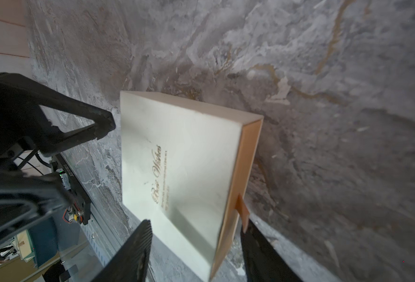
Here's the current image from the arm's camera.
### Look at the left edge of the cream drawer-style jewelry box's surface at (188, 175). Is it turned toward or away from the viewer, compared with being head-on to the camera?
Away

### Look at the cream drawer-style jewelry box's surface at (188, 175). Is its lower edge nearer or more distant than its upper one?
More distant

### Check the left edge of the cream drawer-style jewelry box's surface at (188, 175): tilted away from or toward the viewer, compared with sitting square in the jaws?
Away

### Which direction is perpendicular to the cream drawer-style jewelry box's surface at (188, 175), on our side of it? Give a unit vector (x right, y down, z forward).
[-0.53, 0.18, -0.83]

